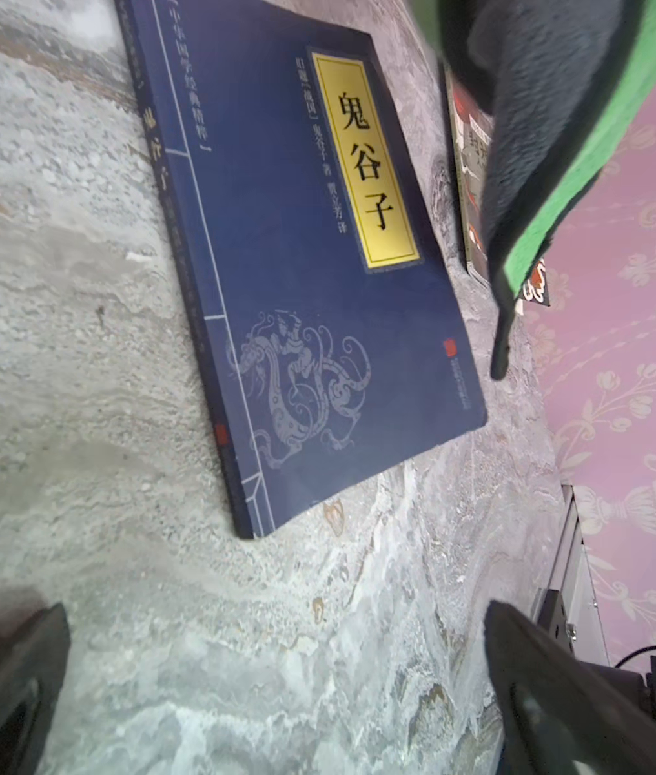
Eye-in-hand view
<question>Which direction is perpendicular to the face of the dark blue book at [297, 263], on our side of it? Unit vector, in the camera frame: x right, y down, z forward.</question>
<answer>(0.71, -0.14, -0.69)</answer>
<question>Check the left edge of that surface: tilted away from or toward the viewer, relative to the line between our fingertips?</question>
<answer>toward the viewer</answer>
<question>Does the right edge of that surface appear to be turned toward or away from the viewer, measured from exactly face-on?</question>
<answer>away from the viewer</answer>
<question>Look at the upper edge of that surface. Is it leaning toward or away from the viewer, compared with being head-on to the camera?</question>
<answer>away from the viewer</answer>
